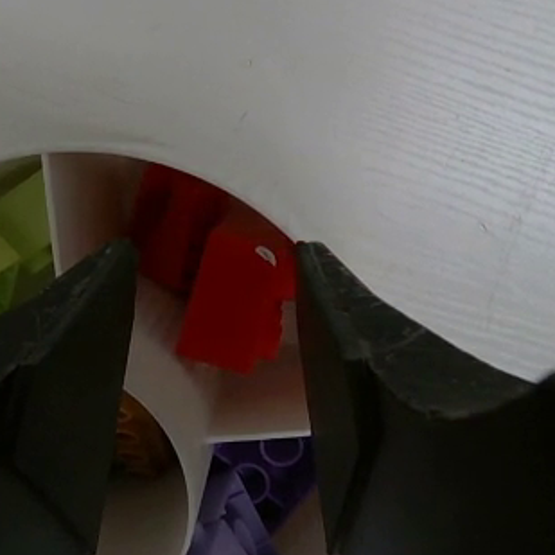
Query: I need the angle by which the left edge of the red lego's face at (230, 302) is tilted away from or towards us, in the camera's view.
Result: 4 degrees away
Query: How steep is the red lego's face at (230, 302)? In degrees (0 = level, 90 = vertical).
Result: 3 degrees
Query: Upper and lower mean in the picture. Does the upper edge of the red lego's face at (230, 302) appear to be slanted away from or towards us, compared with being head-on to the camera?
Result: Towards
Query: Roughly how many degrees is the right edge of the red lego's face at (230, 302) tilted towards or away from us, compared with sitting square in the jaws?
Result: 3 degrees towards
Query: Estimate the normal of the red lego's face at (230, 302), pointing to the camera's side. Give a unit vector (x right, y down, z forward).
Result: [0.00, 0.16, -0.99]
